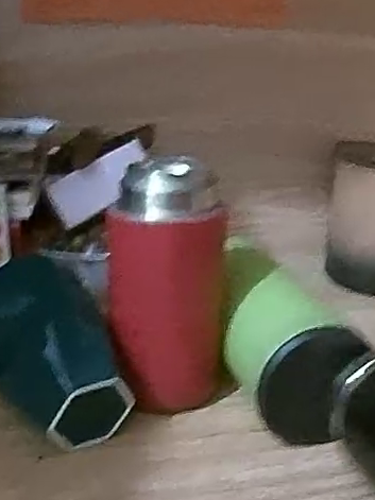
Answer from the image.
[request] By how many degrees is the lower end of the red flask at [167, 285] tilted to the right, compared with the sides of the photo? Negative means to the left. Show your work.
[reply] Ends: lower [170, 414]; upper [168, 157]
Result: 0
